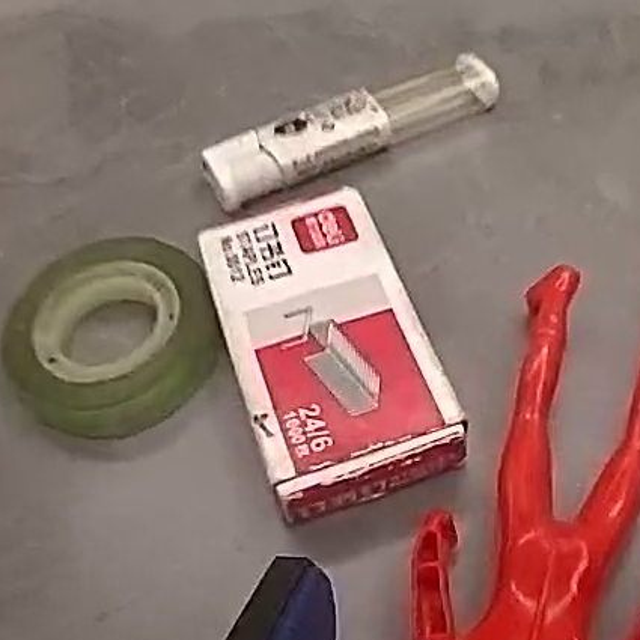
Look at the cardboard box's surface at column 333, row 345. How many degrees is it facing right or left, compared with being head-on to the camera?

7 deg left

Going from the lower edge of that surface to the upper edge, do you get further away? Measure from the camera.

yes

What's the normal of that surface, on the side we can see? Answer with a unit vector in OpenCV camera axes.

[-0.11, -0.63, -0.77]

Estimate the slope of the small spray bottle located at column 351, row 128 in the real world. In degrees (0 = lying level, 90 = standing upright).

3 deg

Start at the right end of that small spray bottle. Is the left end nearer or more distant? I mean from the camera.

nearer

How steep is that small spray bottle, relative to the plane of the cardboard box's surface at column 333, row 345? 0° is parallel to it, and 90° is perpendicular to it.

4 deg

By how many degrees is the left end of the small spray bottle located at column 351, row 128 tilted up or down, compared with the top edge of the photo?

20 deg down

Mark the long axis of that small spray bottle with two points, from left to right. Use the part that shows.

column 208, row 182 and column 497, row 78

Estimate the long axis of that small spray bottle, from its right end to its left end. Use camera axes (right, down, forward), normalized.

[-0.87, 0.40, -0.29]

